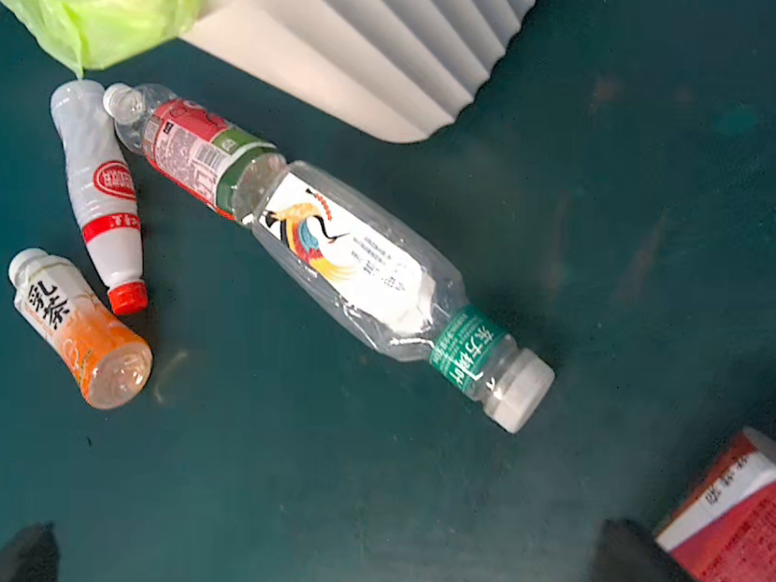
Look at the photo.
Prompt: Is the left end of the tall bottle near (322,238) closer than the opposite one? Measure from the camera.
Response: No.

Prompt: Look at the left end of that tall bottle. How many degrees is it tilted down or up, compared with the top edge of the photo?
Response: Up by 37°.

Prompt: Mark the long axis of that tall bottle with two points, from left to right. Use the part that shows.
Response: (112,80) and (540,402)

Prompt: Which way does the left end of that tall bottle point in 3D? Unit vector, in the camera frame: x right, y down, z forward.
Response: x=-0.76, y=-0.53, z=0.38

